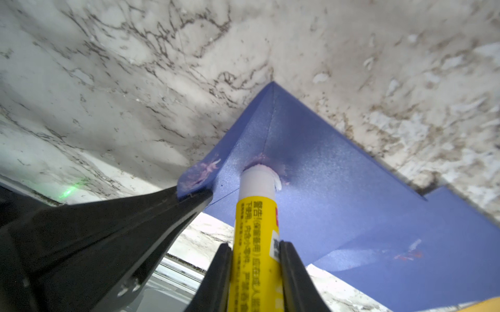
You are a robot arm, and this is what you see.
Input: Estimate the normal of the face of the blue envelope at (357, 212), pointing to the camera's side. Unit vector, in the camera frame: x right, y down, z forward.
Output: (-0.18, 0.51, -0.84)
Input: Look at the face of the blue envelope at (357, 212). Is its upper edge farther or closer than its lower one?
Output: Closer
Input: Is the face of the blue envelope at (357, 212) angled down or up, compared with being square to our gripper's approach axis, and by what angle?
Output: Down by 5 degrees
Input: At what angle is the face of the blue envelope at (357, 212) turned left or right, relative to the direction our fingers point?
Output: Left by 10 degrees
